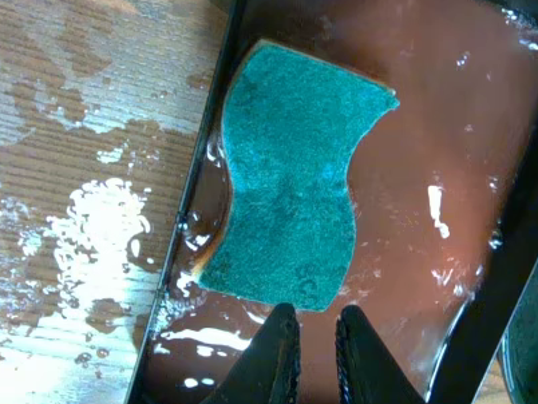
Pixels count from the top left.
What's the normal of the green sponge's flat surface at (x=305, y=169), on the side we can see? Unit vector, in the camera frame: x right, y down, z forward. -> x=0.13, y=0.32, z=-0.94
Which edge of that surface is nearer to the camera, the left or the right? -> the left edge
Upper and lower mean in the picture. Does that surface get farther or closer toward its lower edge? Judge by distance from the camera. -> farther
